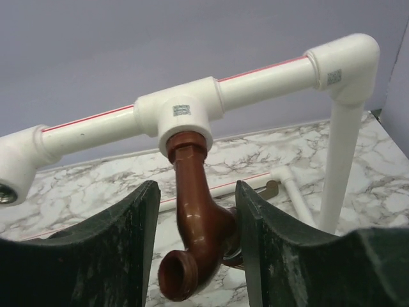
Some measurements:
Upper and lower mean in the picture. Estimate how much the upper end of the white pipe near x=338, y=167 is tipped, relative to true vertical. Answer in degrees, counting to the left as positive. 0
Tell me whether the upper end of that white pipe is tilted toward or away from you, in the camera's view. toward
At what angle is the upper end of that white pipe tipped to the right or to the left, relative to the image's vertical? 11 deg right
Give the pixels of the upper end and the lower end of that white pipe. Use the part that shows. x=350, y=101 and x=325, y=231
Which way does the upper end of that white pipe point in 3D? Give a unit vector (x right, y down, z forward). (-0.26, -0.67, -0.70)
